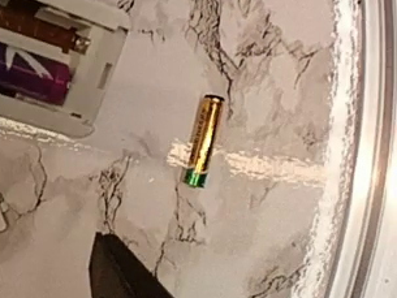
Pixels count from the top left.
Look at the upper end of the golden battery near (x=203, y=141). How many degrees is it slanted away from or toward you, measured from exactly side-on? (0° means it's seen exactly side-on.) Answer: 6° away
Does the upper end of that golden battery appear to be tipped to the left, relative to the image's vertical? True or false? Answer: false
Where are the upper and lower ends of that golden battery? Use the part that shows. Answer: (x=213, y=95) and (x=192, y=186)
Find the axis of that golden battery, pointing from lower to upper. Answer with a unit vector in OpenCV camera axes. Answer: x=0.22, y=-0.97, z=0.08
